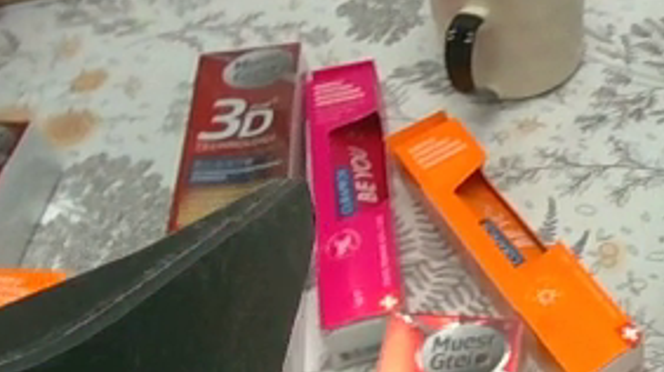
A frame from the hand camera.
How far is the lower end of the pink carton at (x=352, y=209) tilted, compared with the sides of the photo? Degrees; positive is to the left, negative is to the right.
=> -5
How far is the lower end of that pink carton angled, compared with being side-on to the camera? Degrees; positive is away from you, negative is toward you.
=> -44
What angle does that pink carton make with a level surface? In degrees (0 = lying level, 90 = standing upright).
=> 3 deg.
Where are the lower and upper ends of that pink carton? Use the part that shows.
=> (x=365, y=360) and (x=339, y=63)
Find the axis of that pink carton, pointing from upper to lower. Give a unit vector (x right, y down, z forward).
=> (0.05, 0.71, -0.70)
